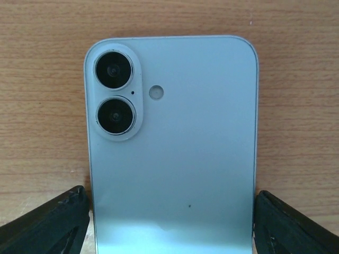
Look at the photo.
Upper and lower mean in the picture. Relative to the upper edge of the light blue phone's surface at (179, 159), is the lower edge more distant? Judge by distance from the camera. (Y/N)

Y

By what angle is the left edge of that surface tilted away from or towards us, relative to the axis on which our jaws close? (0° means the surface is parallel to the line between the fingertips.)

Towards us by 1°

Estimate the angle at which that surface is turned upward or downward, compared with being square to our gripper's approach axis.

Upward by 20°

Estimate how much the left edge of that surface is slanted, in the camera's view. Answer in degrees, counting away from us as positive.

-2

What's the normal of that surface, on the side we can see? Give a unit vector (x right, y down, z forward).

(0.00, 0.15, -0.99)

